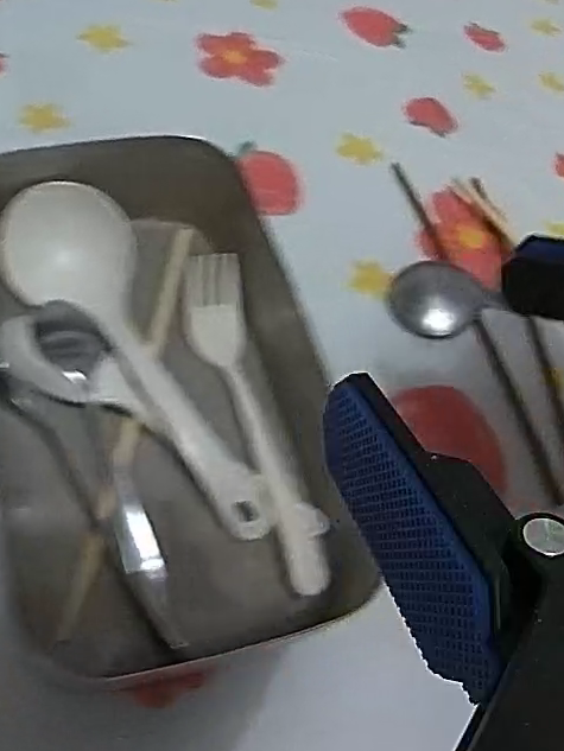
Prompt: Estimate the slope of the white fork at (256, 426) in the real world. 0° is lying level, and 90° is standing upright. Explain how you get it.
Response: Ends: lower (321, 593); upper (187, 259)
Axis, upper to lower (right, down, forward): [0.38, 0.84, -0.39]
Up: [0.27, -0.47, -0.84]
Result: 2 degrees

